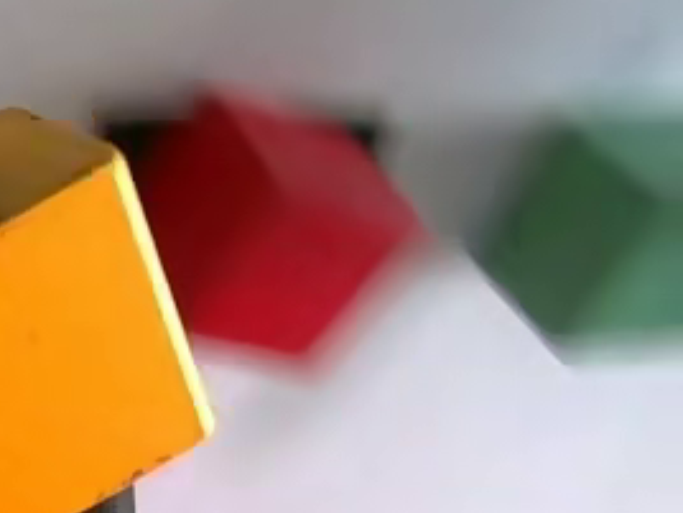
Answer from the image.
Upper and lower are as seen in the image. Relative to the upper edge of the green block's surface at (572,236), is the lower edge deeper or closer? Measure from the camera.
closer

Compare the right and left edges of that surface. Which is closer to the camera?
the right edge

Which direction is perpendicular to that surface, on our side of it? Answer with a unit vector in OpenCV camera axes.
x=-0.86, y=-0.09, z=-0.50

